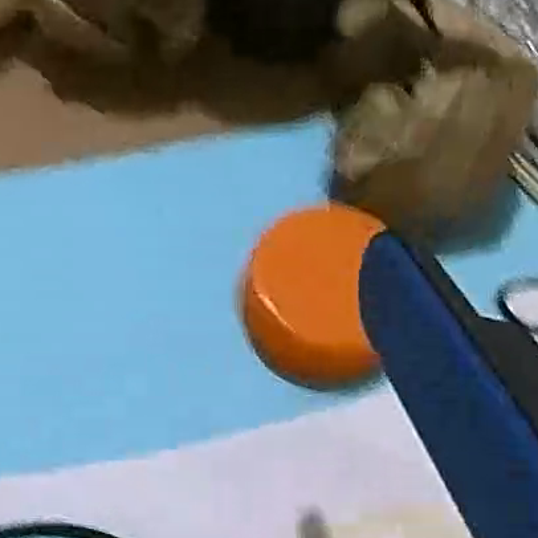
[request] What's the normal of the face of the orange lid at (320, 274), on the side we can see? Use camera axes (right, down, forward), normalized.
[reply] [0.16, -0.53, -0.83]
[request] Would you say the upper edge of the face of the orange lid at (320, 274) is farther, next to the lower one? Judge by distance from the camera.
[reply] yes
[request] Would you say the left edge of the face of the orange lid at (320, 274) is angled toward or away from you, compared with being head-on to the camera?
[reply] toward
